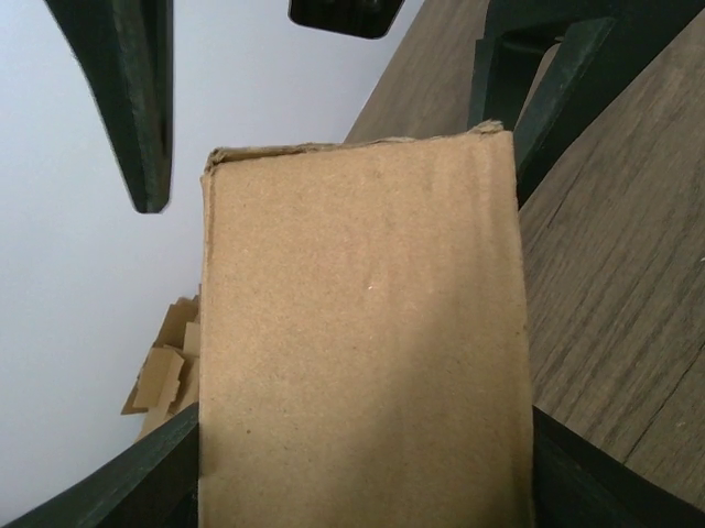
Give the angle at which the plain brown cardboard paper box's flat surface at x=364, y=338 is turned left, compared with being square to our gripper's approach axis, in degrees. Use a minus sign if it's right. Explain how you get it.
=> Normal (right, down, forward): (-0.11, -0.12, -0.99)
Fingers: (0.01, -0.41, 0.91)
Result: 6
